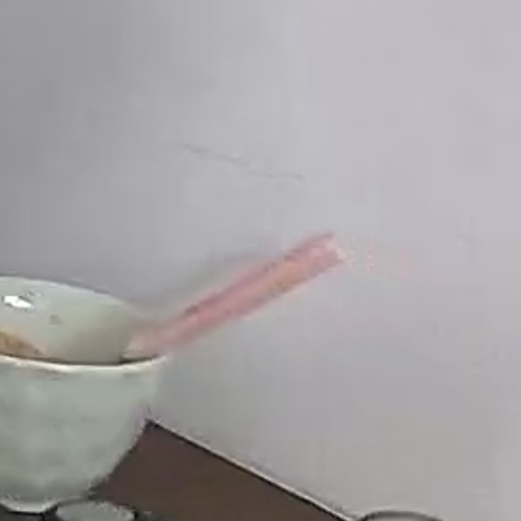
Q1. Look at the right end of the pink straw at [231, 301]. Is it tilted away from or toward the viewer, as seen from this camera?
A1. toward

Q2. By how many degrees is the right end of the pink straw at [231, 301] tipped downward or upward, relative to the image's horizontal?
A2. 28 degrees up

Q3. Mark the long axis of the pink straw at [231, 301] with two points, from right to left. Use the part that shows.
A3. [336, 243] and [123, 357]

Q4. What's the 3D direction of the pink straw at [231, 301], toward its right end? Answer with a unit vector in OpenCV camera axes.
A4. x=0.83, y=-0.41, z=-0.36

